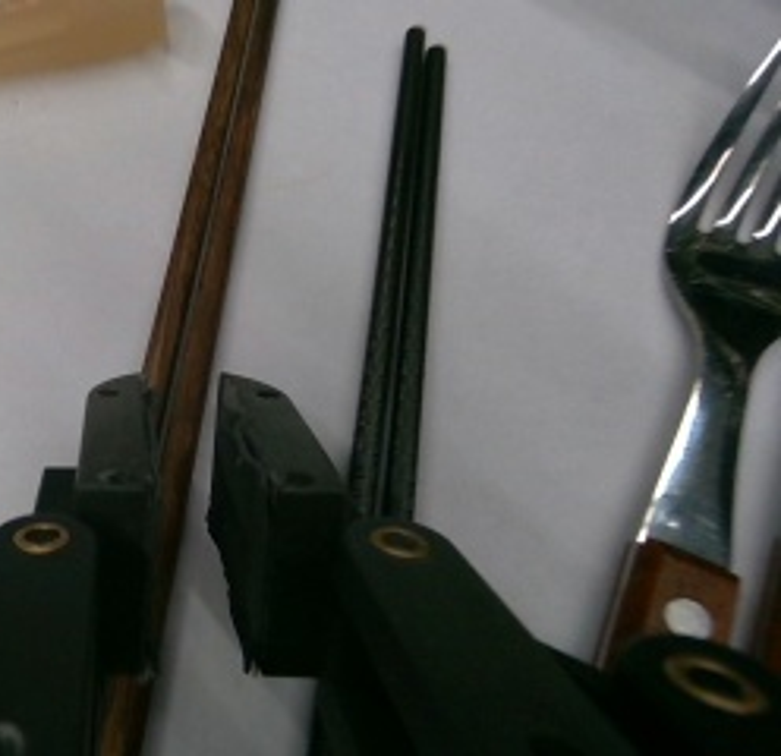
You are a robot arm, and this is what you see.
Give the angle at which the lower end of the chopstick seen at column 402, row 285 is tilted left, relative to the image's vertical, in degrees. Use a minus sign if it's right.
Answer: 6
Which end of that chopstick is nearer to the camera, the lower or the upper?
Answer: The lower end.
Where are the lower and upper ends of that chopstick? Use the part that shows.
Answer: column 379, row 518 and column 426, row 28
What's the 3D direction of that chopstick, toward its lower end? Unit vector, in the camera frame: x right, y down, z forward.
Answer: [-0.09, 0.91, -0.41]
